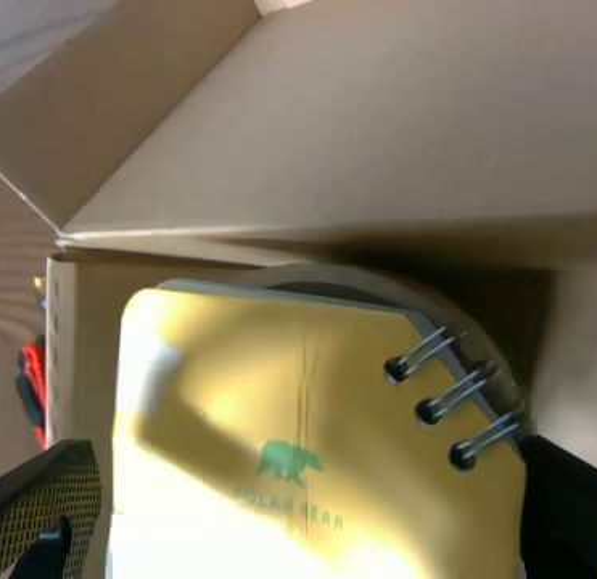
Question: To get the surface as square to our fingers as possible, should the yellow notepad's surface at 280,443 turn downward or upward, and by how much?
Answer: Turn it 26° downward.

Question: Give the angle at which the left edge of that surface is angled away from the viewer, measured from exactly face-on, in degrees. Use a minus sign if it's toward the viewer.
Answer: 27

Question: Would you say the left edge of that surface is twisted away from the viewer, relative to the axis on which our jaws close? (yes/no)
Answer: Yes.

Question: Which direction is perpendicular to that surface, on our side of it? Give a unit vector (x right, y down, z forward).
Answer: [-0.41, -0.02, -0.91]

